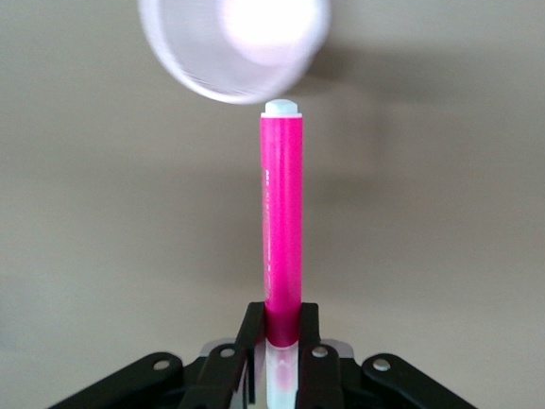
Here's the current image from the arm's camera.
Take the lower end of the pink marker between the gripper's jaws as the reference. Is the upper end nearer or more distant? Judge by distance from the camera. nearer
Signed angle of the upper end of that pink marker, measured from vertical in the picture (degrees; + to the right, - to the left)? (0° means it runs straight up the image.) -1
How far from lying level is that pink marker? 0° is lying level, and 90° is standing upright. 14°
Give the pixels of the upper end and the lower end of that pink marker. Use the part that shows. (281,99) and (284,347)
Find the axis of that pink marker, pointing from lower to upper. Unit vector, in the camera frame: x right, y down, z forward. [-0.02, -0.96, -0.27]
